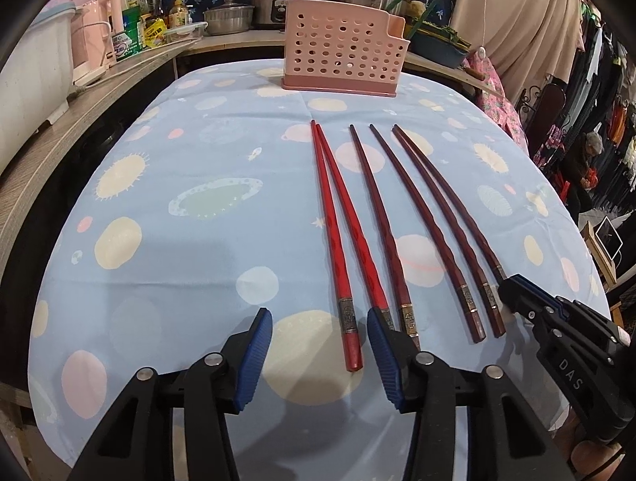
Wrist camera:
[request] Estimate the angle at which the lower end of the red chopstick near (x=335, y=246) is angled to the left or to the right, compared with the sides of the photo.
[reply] To the right by 10 degrees
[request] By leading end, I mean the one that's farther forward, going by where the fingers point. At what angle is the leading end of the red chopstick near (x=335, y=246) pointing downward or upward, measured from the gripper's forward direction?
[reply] Upward by 42 degrees
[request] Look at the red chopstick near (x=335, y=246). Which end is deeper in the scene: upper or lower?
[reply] The upper end
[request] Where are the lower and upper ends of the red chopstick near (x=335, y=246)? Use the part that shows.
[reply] (x=355, y=371) and (x=312, y=120)
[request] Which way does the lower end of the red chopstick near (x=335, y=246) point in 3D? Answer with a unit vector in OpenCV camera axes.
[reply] [0.10, 0.82, -0.56]
